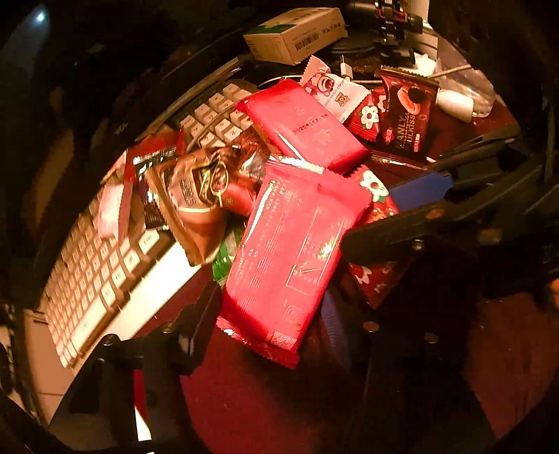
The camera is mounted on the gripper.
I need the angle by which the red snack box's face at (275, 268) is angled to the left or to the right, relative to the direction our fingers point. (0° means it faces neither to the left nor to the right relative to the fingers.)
to the left by 13°
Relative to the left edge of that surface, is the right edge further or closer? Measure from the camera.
closer
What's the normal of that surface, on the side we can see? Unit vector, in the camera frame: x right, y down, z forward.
(-0.15, -0.12, -0.98)
